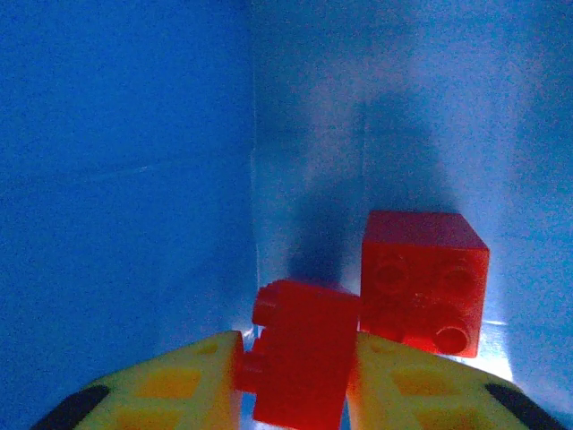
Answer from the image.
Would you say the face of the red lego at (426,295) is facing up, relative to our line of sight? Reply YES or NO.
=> NO
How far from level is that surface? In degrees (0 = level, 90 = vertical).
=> 4°
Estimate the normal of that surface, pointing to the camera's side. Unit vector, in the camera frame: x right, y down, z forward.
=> x=-0.31, y=0.18, z=-0.93
